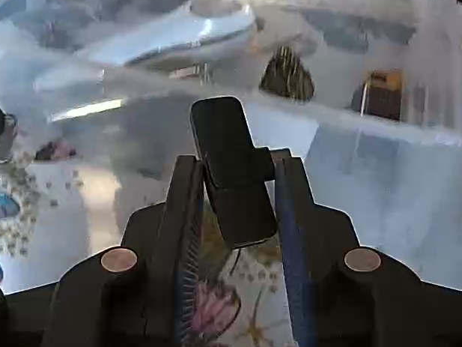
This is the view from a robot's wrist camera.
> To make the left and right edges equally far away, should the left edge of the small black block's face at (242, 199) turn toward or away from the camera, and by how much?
Turn it 2° away from the camera
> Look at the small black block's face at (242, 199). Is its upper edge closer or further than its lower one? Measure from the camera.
Further
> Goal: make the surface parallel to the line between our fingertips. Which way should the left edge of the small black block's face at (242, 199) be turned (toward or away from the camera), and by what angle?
Turn it 1° away from the camera
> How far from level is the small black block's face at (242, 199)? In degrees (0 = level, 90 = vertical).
21°
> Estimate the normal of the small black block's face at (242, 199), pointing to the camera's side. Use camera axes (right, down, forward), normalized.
x=0.02, y=-0.32, z=-0.95
